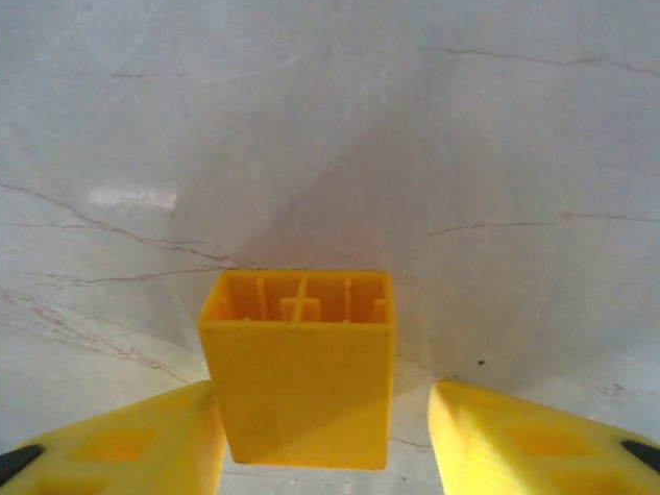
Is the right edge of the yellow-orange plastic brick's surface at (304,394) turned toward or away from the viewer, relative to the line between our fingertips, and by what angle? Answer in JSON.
{"direction": "toward", "degrees": 6}
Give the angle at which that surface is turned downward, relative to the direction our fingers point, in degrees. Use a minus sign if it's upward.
3
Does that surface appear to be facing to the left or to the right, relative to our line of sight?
left
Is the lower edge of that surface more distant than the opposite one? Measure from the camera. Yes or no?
yes
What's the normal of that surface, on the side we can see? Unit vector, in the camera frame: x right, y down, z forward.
x=-0.09, y=0.49, z=-0.87
